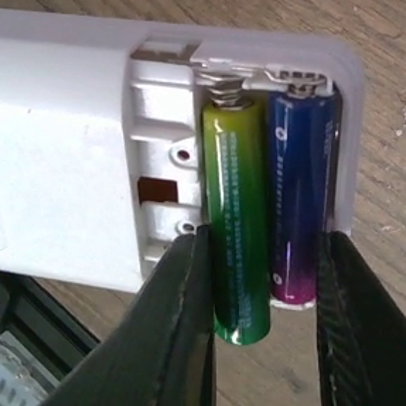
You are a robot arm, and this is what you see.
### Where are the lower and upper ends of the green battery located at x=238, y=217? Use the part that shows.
x=245, y=344 and x=231, y=102

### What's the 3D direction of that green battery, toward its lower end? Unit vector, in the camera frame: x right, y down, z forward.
x=0.08, y=0.86, z=0.51

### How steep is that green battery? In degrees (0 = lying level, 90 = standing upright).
5 deg

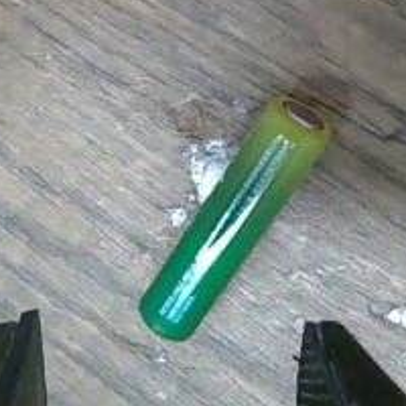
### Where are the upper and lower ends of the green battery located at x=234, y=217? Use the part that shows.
x=311, y=106 and x=155, y=332

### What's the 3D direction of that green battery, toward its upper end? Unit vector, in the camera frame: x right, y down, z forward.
x=0.50, y=-0.74, z=-0.45

